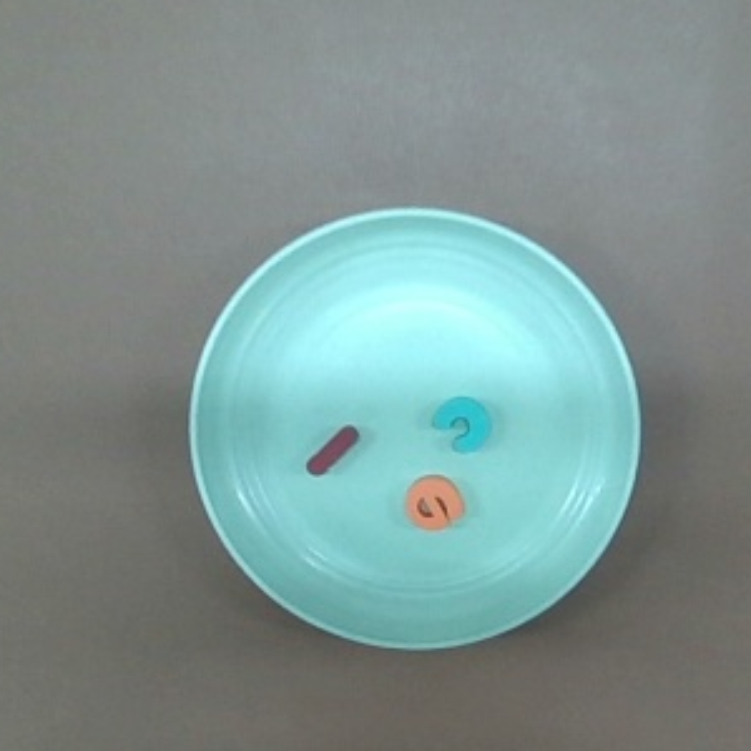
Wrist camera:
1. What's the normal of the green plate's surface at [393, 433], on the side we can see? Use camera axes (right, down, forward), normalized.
(-0.07, 0.13, -0.99)
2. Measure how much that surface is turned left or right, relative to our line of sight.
3° left
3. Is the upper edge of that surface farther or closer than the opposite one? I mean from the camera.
closer
